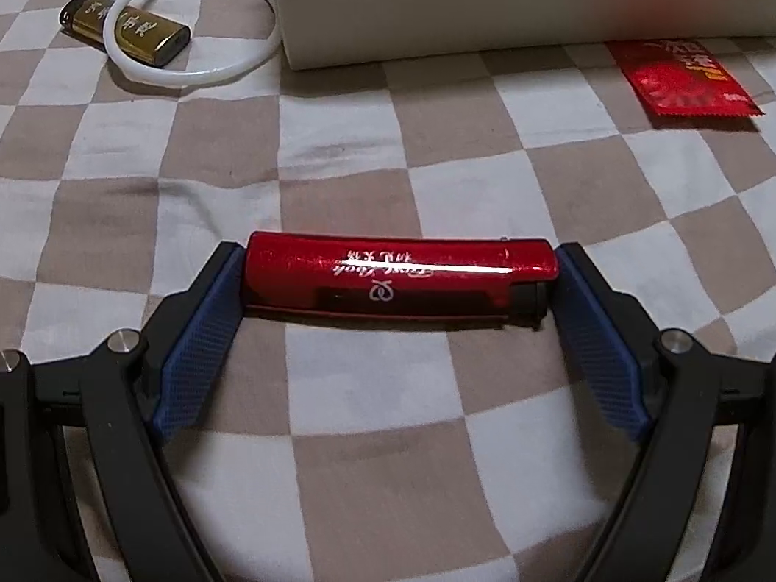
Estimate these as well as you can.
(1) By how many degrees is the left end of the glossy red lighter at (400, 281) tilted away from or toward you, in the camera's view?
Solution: 0 degrees
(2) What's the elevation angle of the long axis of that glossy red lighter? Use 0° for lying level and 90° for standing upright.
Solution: 4 degrees
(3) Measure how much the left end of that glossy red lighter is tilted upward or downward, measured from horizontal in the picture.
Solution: 2 degrees up
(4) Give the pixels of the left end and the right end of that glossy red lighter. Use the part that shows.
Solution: (242, 268) and (558, 281)
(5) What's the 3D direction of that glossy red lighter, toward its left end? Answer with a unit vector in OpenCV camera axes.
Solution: (-1.00, -0.05, 0.02)
